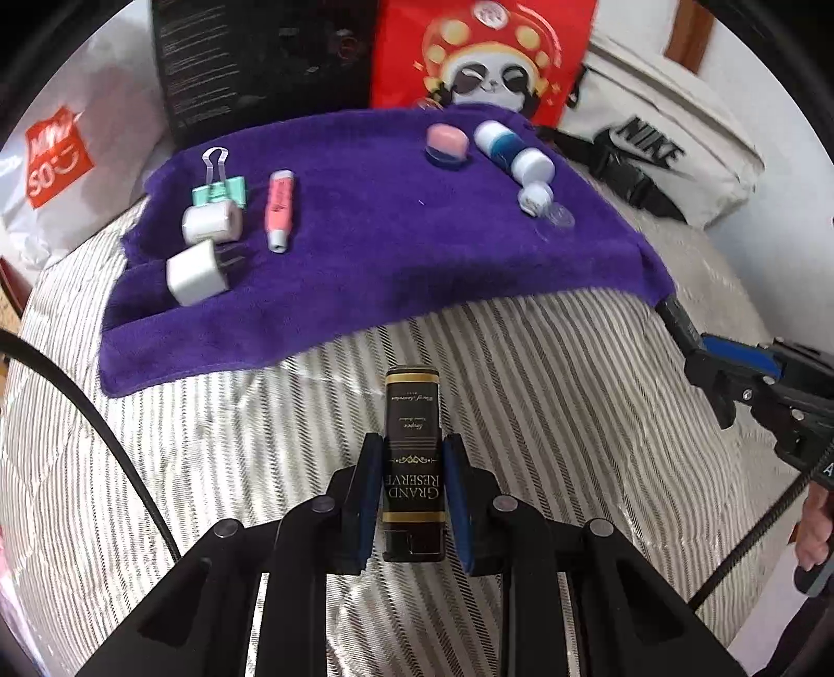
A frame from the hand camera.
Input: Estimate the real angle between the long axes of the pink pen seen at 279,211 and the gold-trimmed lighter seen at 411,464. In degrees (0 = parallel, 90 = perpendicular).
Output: 14 deg
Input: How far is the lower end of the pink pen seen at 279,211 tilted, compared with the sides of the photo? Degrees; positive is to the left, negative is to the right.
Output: 4
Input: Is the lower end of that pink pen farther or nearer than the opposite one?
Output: Nearer
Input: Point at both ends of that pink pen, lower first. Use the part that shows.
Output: 277,253 and 283,169
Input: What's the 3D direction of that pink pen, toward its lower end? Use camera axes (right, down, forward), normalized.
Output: (0.23, 0.88, -0.42)
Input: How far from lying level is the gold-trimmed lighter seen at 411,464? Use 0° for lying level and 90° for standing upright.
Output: 4 deg
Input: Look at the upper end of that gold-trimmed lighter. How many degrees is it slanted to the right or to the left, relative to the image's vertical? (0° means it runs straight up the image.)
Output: Right by 1 deg
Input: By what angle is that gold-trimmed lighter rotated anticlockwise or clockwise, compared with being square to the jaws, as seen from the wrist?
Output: Clockwise by 1 deg
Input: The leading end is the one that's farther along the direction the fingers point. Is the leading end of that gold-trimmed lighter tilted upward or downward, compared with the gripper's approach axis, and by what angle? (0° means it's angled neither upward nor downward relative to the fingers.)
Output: Up by 51 deg
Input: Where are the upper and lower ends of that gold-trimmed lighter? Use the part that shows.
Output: 413,365 and 409,563
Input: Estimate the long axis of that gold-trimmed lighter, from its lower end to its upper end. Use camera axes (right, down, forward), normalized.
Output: (0.01, -0.89, 0.46)
